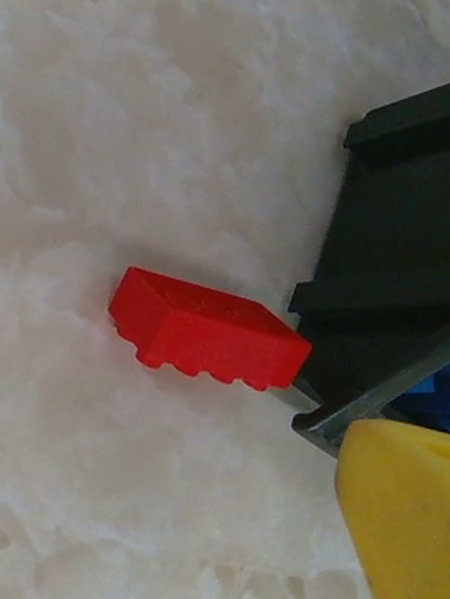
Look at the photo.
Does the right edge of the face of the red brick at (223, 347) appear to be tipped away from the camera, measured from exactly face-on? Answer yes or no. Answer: Yes
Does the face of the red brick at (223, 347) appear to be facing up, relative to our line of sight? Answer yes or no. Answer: No
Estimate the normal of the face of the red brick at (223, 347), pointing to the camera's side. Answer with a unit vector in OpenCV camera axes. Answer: x=0.50, y=0.49, z=-0.72
